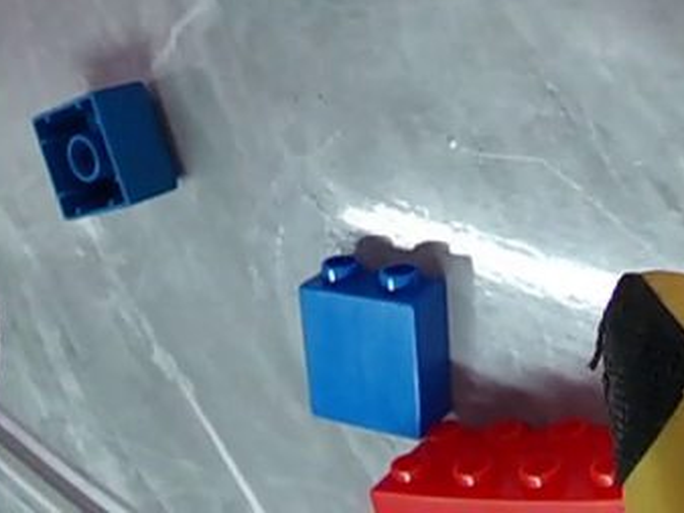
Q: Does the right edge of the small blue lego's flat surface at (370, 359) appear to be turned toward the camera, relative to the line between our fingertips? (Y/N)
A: Y
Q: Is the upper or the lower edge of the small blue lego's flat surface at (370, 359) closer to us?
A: the upper edge
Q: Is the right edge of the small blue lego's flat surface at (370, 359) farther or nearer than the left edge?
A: nearer
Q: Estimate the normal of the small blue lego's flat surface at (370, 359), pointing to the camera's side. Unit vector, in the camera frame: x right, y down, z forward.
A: [-0.55, 0.35, -0.76]
